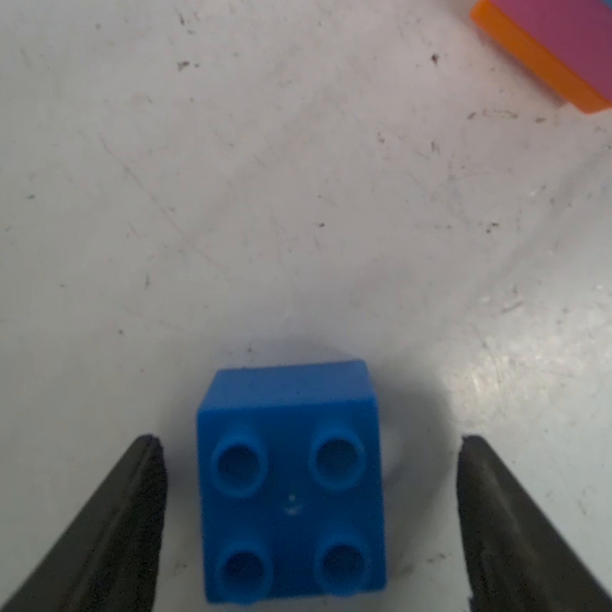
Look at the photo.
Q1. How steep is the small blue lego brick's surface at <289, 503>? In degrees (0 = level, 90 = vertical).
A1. 1 deg.

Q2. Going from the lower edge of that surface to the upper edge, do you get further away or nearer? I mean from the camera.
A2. Nearer.

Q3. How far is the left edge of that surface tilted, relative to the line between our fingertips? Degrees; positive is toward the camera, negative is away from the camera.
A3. 1

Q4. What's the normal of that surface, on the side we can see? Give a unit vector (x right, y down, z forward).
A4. [0.01, 0.22, -0.98]

